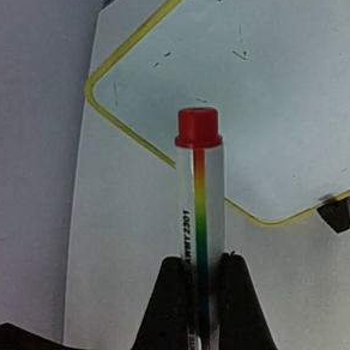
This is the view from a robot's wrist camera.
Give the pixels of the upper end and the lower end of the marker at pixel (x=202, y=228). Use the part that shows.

(x=202, y=108) and (x=203, y=349)

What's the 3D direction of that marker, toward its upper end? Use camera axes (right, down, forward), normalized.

(-0.01, -0.99, -0.17)

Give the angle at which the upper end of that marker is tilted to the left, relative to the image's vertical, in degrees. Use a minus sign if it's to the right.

0

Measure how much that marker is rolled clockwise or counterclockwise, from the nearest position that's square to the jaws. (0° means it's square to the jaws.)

0 degrees

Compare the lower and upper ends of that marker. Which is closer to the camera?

the upper end

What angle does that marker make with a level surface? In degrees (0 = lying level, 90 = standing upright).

15 degrees

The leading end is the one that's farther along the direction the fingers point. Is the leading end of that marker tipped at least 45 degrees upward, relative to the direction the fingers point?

yes

